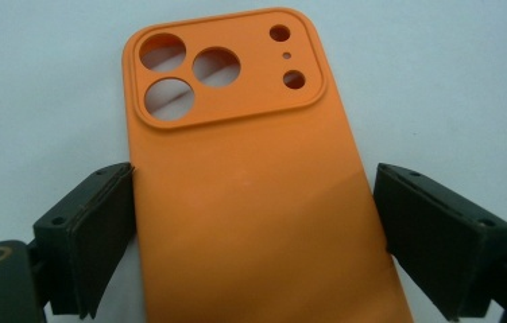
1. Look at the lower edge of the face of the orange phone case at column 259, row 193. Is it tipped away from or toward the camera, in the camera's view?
toward
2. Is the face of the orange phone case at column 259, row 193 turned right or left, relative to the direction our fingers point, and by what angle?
1 degree left
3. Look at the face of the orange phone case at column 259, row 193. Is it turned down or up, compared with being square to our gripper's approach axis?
up
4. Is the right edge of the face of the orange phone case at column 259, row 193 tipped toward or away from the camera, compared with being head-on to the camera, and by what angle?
7 degrees away
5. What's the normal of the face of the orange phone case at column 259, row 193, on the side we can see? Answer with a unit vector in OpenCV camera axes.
(0.09, -0.28, -0.96)
